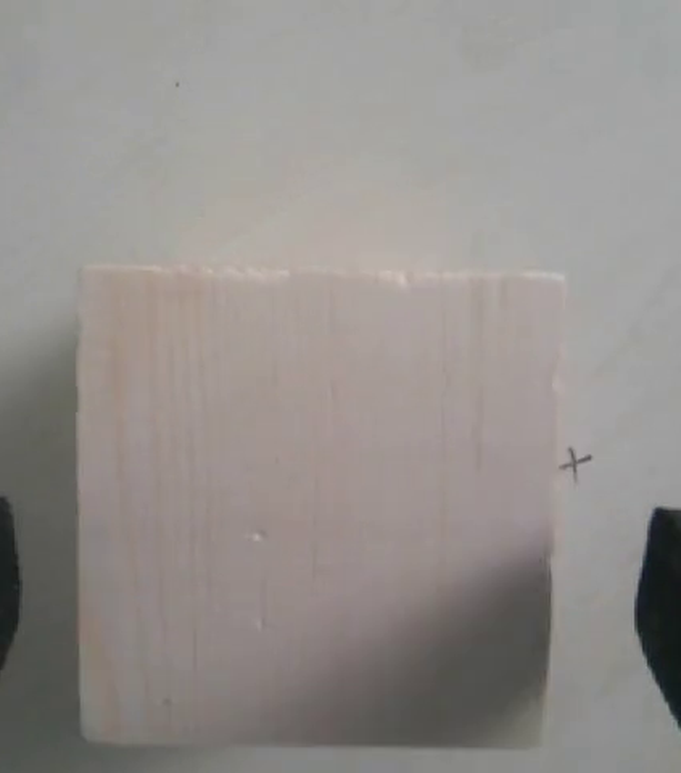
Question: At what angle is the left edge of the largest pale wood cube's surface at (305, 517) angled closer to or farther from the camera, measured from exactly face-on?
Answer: 0°

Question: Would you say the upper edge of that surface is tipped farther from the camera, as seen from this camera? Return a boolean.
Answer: false

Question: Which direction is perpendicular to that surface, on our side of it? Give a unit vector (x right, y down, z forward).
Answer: [0.04, 0.09, -0.99]

